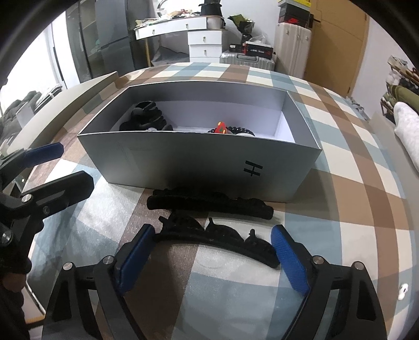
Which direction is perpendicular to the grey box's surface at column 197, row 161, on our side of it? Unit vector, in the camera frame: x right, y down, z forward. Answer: x=-0.14, y=0.74, z=-0.66
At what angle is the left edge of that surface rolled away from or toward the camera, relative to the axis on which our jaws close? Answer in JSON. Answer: {"direction": "away", "degrees": 7}
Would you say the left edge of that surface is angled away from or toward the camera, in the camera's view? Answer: away
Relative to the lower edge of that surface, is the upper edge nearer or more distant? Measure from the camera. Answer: nearer
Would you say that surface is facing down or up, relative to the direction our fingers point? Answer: down
